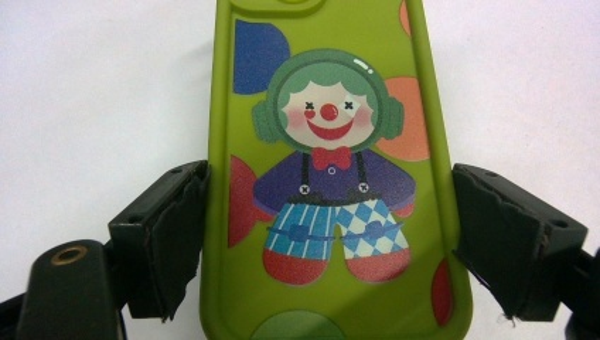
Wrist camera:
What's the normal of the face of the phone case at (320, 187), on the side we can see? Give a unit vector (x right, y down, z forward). (0.04, -0.27, -0.96)
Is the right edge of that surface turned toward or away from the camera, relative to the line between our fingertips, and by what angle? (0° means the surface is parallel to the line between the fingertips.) away by 2 degrees
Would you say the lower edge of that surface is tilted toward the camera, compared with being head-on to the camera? yes
